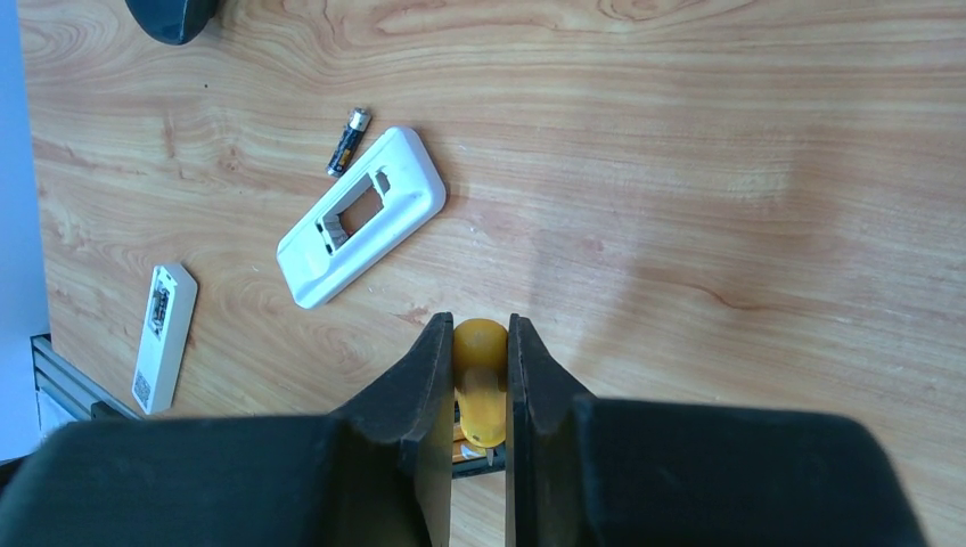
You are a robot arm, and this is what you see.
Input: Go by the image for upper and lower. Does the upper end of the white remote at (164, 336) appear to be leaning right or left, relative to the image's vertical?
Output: right
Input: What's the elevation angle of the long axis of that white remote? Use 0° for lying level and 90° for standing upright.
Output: 0°
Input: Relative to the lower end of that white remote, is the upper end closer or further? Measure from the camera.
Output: closer
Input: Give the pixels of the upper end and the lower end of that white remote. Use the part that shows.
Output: (178, 263) and (148, 414)
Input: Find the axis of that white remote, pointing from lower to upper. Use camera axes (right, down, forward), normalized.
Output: (0.42, -0.82, -0.39)
